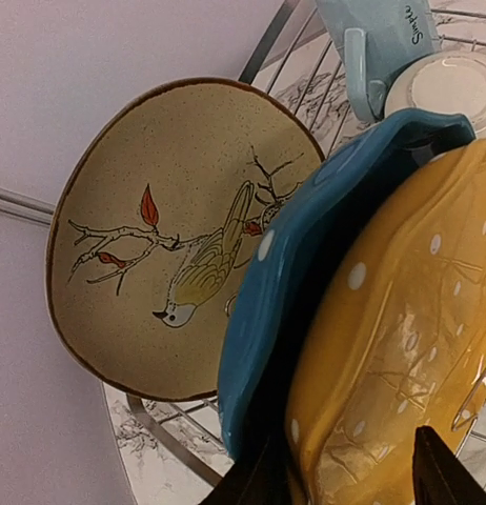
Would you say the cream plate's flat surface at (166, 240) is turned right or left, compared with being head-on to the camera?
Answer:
right
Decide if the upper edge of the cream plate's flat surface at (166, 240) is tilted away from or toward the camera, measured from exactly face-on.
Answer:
toward
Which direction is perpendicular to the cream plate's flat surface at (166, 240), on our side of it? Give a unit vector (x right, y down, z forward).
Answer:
(0.59, 0.24, -0.77)
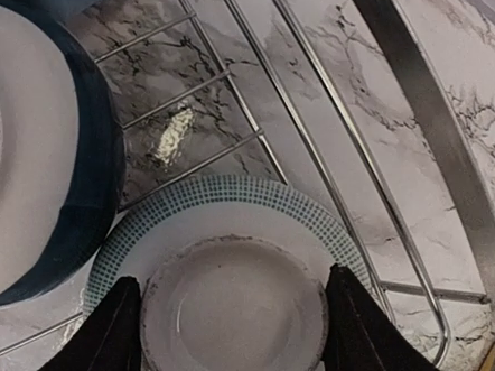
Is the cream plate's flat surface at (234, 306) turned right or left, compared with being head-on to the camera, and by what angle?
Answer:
right by 5 deg
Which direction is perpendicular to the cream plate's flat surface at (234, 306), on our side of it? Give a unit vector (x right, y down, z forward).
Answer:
(0.12, -0.05, -0.99)
